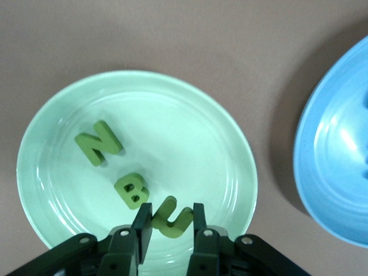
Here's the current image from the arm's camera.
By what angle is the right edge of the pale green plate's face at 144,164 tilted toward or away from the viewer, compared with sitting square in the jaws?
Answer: Toward by 1 deg.
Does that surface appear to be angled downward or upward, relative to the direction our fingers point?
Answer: Down.
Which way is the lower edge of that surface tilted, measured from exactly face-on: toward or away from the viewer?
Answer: Away.
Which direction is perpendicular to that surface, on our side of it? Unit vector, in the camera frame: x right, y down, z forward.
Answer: (-0.02, 0.28, -0.96)
